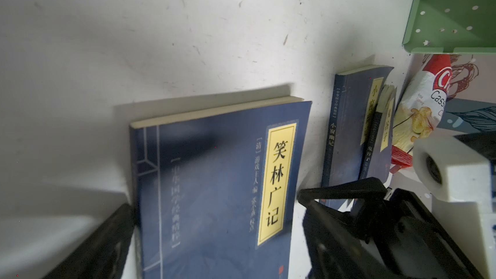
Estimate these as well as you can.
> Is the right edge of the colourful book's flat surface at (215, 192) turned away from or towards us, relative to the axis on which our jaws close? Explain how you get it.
Normal (right, down, forward): [0.67, 0.34, -0.65]
Line between the fingertips: [0.99, -0.02, 0.16]
Result: Away from us.
